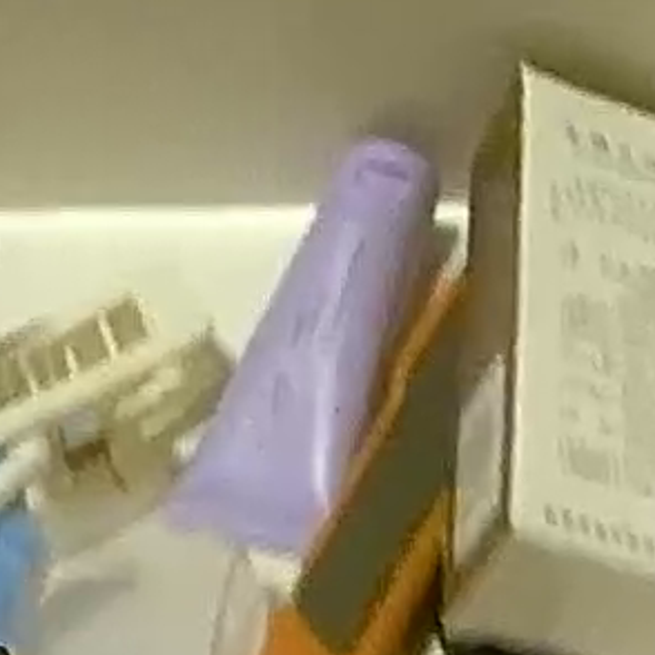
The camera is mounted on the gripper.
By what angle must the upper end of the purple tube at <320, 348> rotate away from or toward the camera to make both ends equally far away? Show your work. Ends: upper <404, 145>; lower <236, 551>
Axis, lower to upper (right, down, forward): (0.35, -0.83, 0.43)
Result: Turn it 25° toward the camera
